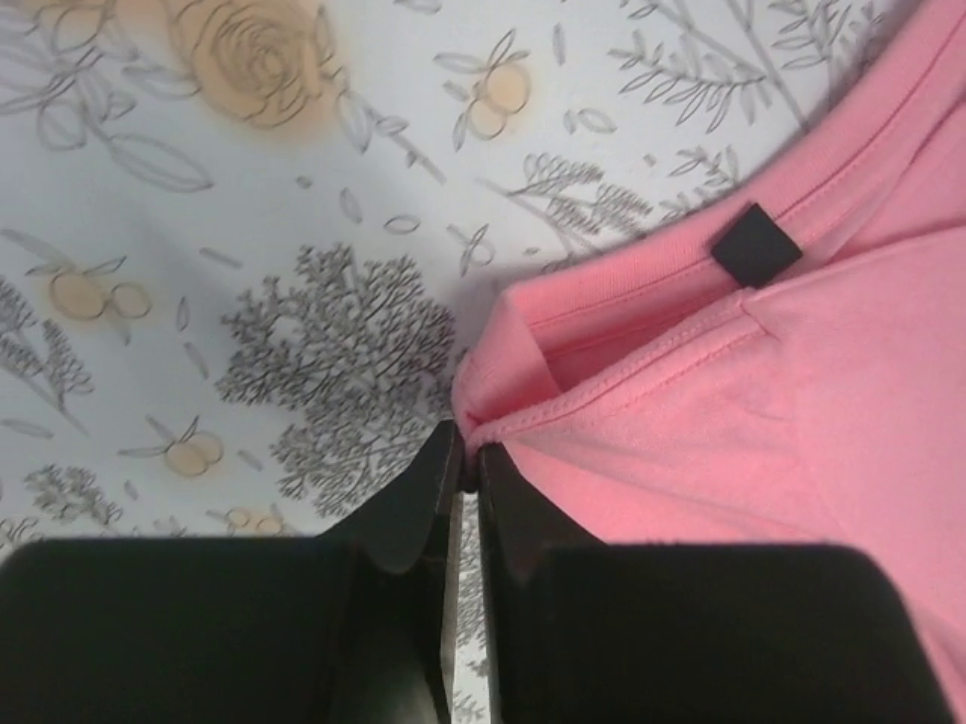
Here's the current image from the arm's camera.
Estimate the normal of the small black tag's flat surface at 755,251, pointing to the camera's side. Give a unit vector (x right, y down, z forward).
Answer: (0.07, 0.38, -0.92)
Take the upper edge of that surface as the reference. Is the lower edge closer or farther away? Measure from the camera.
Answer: Farther away.
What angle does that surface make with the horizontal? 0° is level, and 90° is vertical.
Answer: 6°.
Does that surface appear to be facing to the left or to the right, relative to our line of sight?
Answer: To the right.
